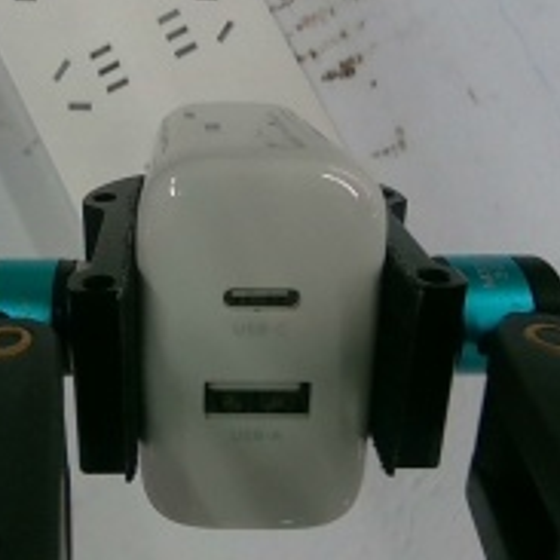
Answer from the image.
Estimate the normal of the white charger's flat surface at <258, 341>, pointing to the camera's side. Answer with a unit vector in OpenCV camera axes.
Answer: [0.15, 0.36, -0.92]
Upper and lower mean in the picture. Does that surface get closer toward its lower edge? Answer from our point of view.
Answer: No.
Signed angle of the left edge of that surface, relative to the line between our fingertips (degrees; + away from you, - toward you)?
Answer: 1
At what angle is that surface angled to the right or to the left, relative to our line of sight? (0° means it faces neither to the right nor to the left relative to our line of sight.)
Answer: 8 deg right.
